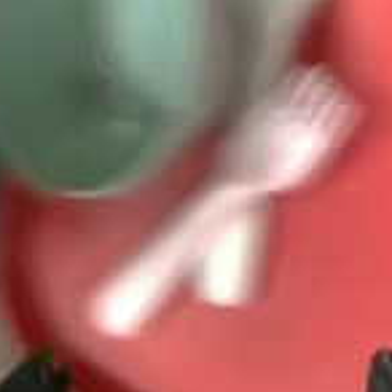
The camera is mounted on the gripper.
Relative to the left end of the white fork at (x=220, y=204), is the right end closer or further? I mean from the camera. closer
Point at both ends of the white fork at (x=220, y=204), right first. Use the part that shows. (x=340, y=85) and (x=96, y=327)
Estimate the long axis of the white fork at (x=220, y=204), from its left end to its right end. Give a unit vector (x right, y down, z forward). [0.56, -0.57, -0.60]
